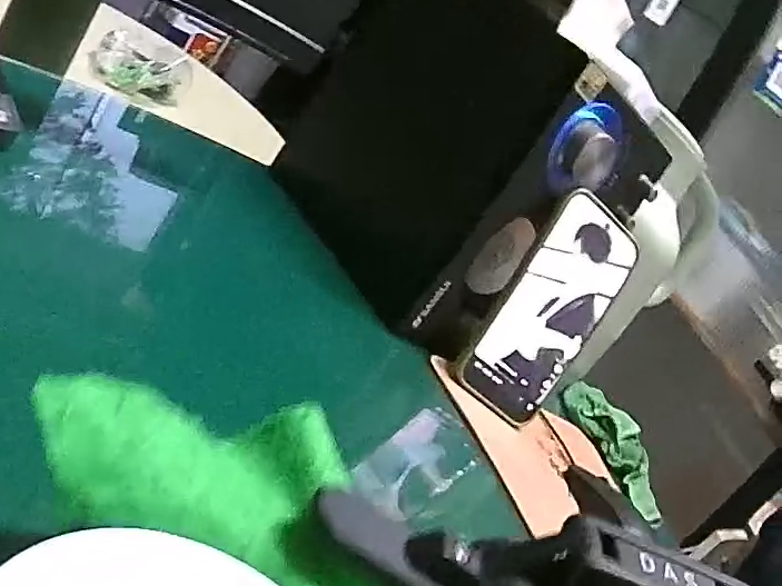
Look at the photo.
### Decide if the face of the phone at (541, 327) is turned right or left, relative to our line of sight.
right

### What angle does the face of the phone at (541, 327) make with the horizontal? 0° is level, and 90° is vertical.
78°

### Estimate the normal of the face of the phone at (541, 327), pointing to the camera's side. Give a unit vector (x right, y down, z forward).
[0.35, 0.32, -0.88]

